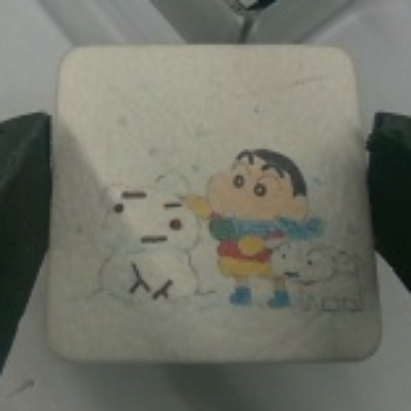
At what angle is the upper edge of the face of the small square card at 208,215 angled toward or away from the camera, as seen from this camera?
7 deg away
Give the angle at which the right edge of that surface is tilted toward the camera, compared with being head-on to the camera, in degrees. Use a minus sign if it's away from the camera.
-3
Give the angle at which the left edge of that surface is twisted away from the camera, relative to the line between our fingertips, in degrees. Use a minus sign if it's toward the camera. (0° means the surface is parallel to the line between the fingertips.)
2
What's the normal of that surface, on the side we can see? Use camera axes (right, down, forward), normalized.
x=0.05, y=-0.15, z=-0.99
